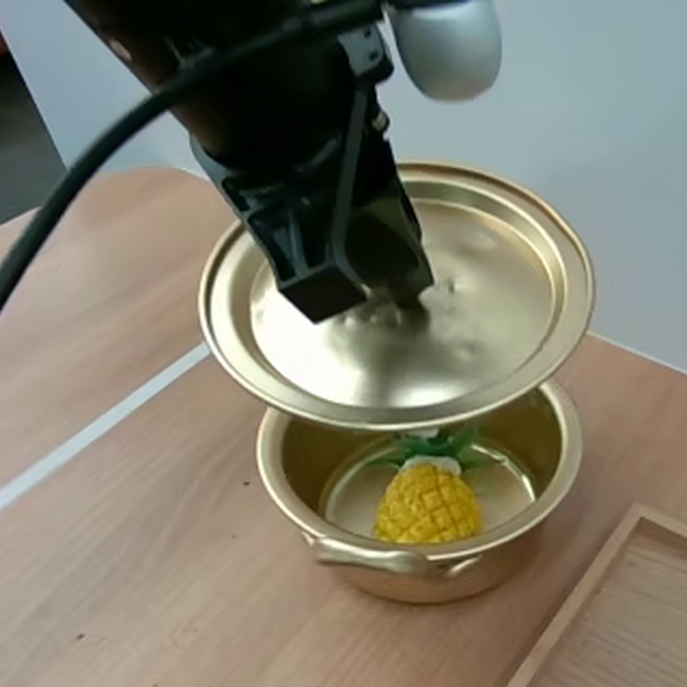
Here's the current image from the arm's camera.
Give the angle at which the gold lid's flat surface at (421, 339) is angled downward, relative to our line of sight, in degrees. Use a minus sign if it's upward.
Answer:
-40
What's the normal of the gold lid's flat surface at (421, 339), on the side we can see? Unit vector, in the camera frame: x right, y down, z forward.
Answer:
[-0.10, -0.64, -0.76]
